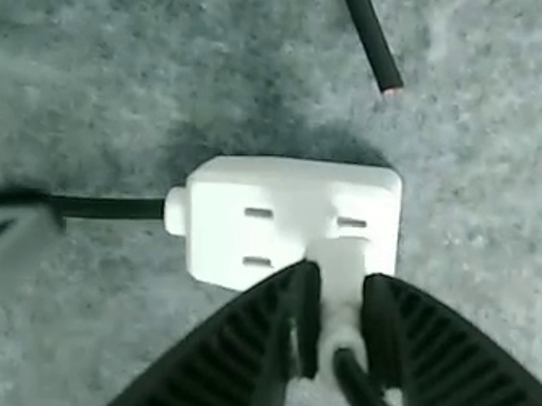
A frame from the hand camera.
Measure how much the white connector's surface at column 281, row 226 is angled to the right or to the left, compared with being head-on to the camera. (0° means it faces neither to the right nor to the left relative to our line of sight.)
16 degrees left.
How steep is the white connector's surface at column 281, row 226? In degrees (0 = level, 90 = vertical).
2 degrees.
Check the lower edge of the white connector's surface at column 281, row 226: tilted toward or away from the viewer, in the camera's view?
Away.
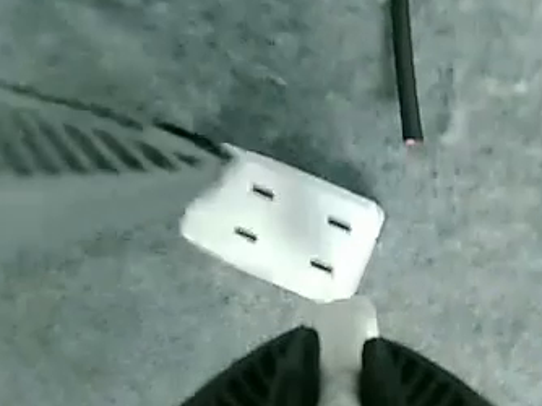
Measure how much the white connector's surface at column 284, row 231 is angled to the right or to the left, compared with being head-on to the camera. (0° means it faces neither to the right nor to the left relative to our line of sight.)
10 degrees left.
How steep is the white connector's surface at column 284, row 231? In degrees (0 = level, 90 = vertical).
2 degrees.
